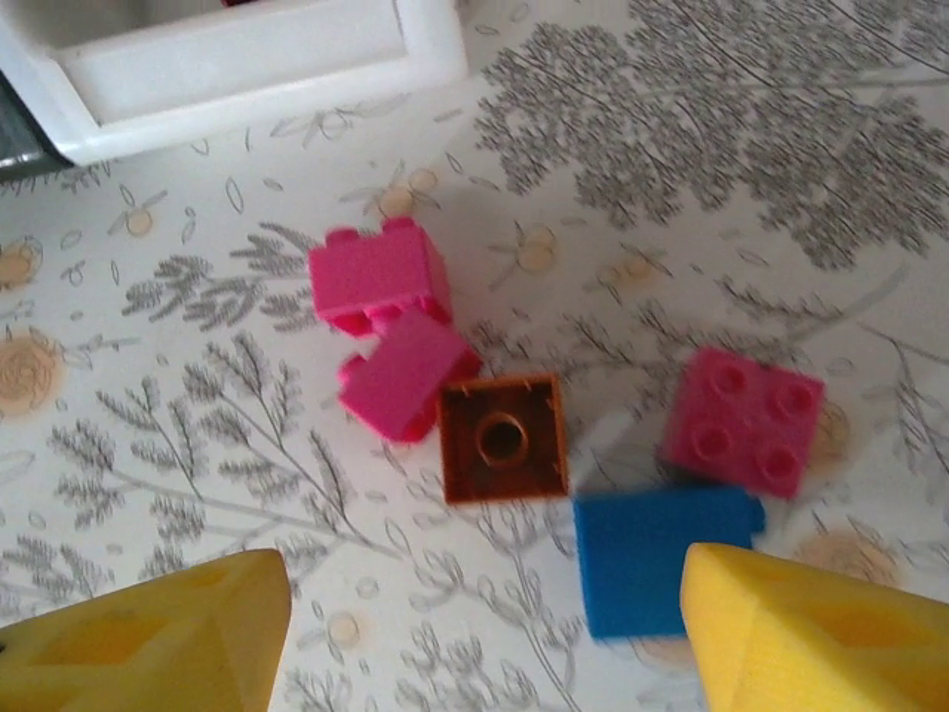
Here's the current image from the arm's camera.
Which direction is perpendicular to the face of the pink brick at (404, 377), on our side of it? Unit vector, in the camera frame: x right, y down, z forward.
(-0.11, -0.13, -0.98)
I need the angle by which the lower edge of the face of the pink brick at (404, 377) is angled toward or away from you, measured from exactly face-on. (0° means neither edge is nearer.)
6 deg toward
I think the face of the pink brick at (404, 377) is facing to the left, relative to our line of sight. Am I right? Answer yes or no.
Yes
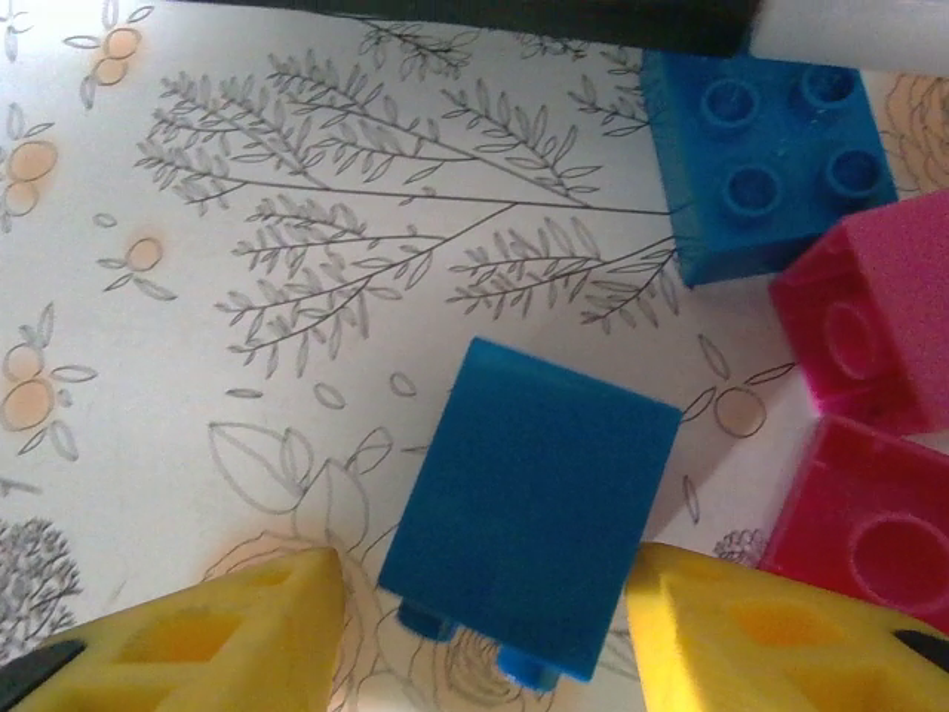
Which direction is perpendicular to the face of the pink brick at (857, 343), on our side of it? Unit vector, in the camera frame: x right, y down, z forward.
(-0.95, 0.32, 0.02)
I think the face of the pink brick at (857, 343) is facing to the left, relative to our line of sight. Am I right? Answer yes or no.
Yes
